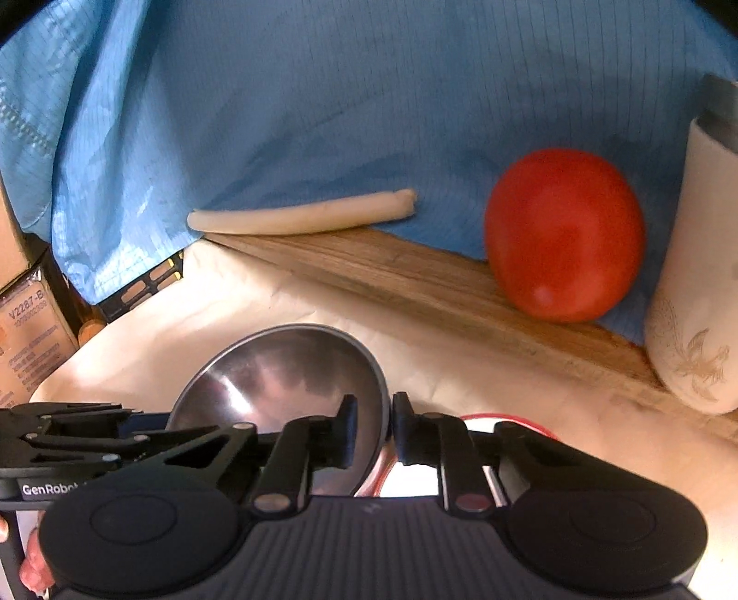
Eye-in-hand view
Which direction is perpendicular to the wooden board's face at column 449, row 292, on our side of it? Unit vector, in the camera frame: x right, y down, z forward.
(-0.28, -0.70, -0.65)
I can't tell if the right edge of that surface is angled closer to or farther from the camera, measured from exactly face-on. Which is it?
closer
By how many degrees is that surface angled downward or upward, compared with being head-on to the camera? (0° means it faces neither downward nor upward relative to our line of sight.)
46 degrees up
